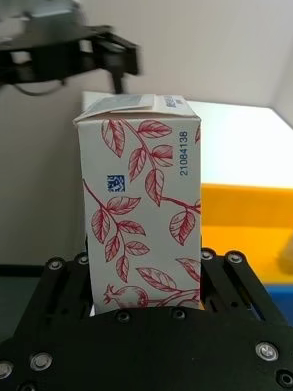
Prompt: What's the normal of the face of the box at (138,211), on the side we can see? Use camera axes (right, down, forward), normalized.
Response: x=0.04, y=0.33, z=-0.94

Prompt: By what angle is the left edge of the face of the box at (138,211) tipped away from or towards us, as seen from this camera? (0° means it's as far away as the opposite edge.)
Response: 1° towards us

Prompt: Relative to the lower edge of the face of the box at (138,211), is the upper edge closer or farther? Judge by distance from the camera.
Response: closer

